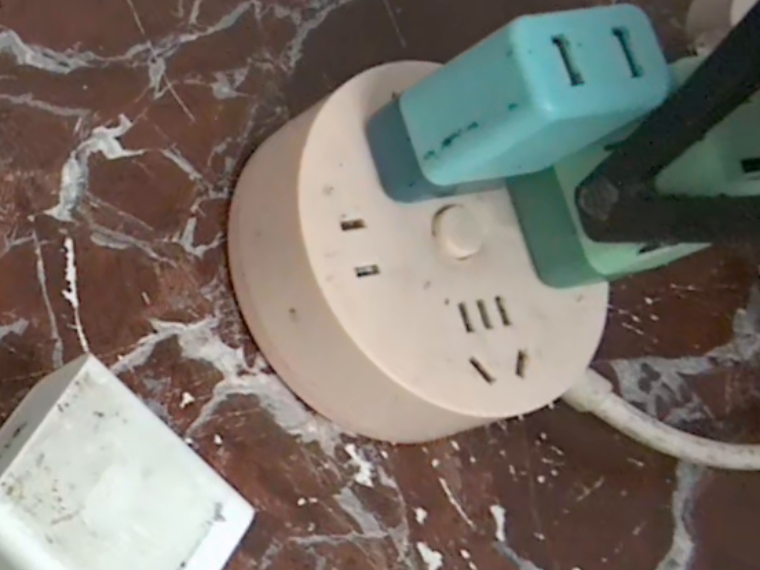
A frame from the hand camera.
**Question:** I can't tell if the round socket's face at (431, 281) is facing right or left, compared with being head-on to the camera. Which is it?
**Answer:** Right

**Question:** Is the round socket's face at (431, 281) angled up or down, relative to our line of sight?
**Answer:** Up

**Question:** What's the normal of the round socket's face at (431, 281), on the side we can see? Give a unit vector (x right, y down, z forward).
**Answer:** (0.68, -0.32, -0.66)

